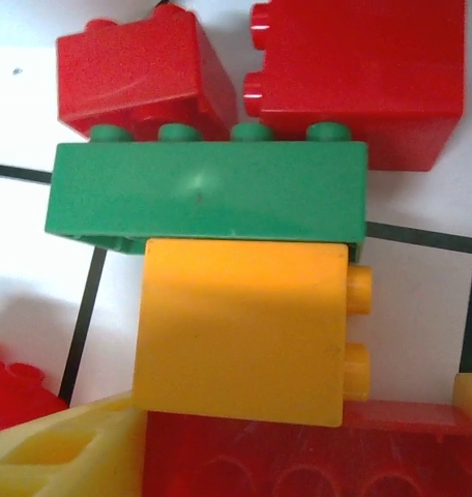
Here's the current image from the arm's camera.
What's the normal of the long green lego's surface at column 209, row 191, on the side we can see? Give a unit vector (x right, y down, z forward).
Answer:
[-0.27, -0.16, -0.95]
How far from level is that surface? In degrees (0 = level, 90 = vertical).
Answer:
1°
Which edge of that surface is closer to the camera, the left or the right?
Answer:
Right
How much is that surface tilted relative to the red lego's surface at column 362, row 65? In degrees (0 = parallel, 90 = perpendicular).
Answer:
3°
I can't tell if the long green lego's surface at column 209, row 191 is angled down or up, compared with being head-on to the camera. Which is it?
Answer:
Up
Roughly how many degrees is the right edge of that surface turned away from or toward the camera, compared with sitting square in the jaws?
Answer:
7° toward
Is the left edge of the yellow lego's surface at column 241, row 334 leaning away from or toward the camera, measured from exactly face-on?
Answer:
Away
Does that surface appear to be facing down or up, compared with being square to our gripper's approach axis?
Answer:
Up
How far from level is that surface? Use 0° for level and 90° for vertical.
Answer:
1°
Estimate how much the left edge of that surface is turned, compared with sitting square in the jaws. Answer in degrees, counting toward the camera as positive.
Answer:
-6
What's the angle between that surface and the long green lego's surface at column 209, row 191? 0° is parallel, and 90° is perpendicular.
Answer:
2°
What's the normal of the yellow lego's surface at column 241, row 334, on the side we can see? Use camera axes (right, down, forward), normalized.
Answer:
[-0.26, -0.14, -0.96]
